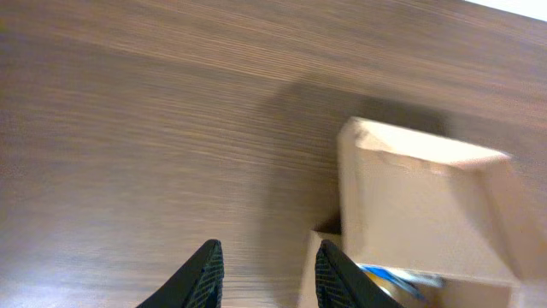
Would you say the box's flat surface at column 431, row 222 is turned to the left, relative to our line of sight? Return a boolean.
false

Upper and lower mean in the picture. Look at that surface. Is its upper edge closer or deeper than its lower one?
deeper

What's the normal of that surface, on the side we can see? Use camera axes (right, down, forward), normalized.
[0.24, -0.52, -0.82]

